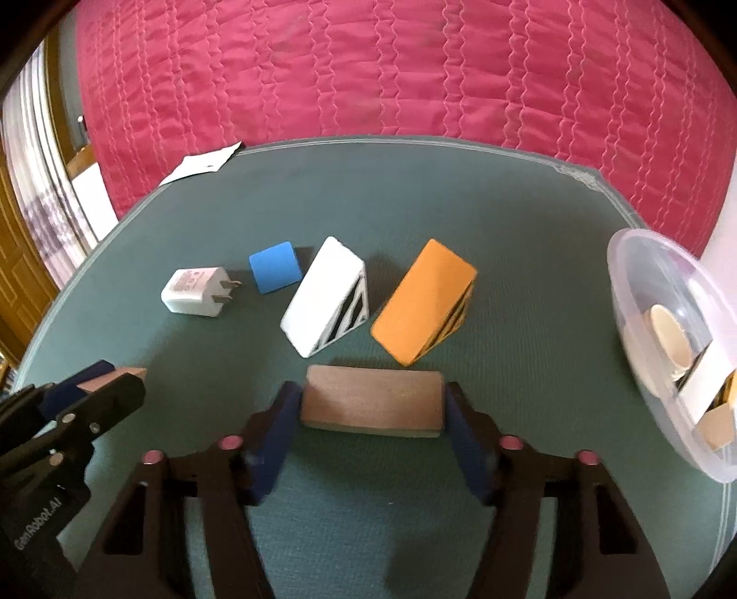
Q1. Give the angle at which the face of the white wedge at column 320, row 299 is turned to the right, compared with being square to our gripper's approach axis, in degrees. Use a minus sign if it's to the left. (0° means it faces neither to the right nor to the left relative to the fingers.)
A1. -35

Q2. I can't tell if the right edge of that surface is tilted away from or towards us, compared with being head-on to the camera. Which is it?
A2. Towards us

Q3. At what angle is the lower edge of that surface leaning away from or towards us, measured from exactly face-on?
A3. 7° towards us

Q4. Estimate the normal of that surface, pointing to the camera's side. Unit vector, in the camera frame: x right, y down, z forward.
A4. (-0.55, -0.09, -0.83)

